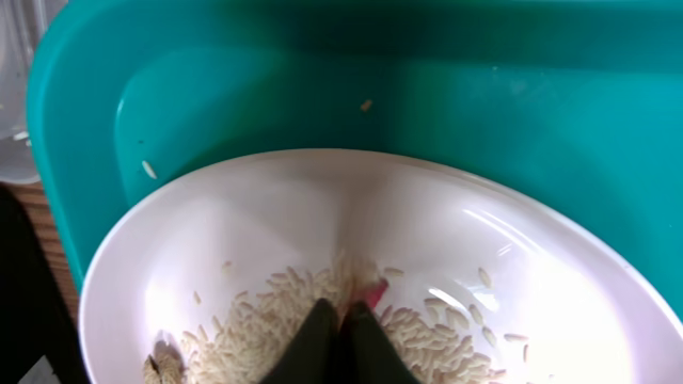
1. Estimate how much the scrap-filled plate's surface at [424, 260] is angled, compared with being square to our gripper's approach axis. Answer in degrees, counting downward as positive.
-4
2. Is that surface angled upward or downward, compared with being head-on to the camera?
Down
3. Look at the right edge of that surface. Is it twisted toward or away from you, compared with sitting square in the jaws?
Toward
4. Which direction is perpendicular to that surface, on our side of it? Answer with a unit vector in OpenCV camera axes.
x=-0.20, y=0.37, z=-0.91
